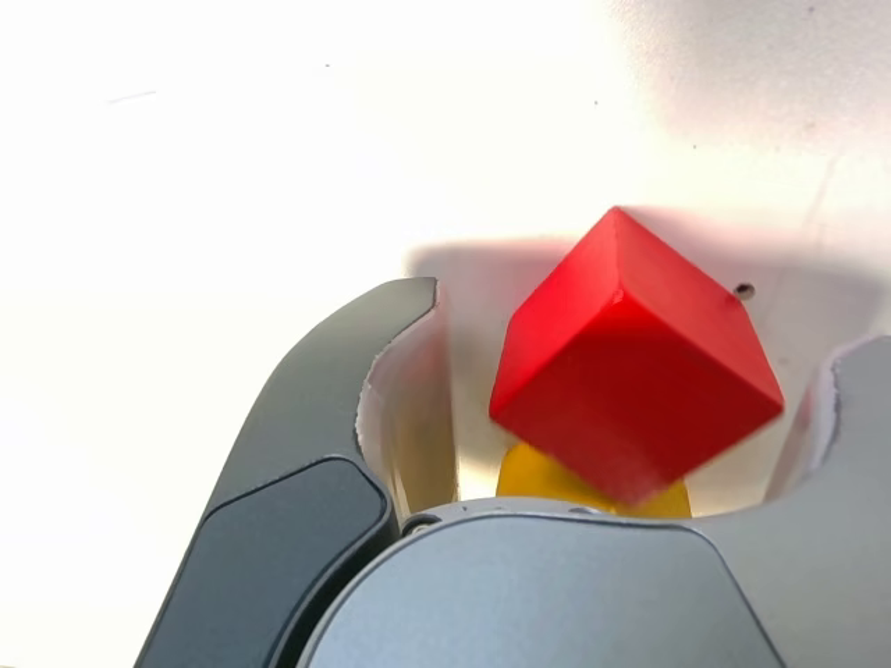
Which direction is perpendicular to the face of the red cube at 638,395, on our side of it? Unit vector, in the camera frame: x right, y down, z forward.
[-0.20, 0.55, -0.81]

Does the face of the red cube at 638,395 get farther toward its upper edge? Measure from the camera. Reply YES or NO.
NO

